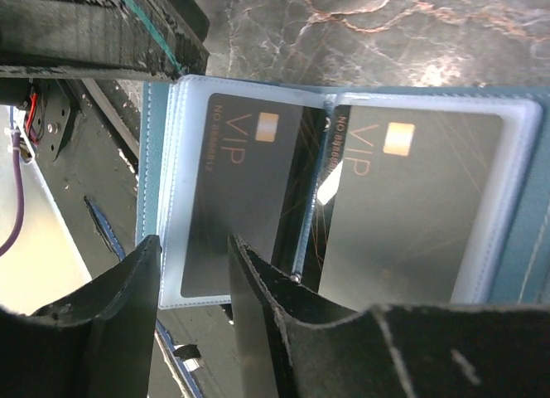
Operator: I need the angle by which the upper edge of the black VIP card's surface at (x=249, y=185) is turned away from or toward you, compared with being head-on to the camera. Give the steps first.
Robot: Normal (right, down, forward): x=0.53, y=0.31, z=-0.79
Result: toward by 18 degrees
